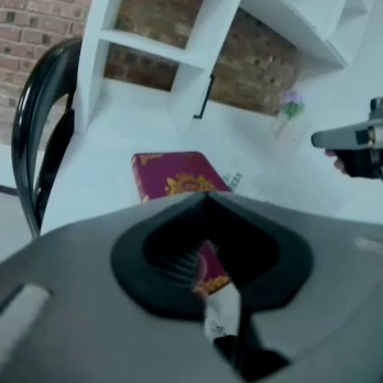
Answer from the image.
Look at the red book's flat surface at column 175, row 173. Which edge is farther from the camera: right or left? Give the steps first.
Normal (right, down, forward): [0.32, -0.60, -0.73]
Result: right

